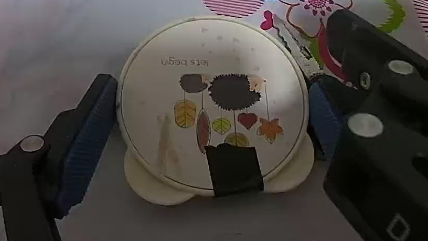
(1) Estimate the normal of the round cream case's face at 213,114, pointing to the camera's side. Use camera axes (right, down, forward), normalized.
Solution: x=0.09, y=-0.26, z=-0.96
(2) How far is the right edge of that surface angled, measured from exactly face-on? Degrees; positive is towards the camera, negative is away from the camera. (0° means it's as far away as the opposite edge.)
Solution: -5
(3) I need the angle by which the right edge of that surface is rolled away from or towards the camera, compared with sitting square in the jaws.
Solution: 4 deg away from the camera
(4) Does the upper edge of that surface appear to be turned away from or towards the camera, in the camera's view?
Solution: away from the camera
